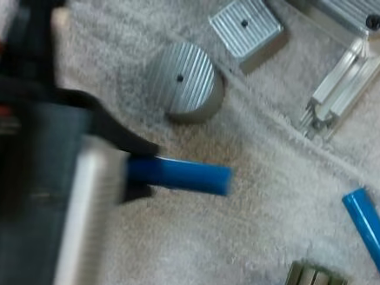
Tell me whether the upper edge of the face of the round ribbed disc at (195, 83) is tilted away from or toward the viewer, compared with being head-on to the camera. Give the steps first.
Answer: Normal (right, down, forward): [-0.30, -0.15, -0.94]
Result: away from the viewer
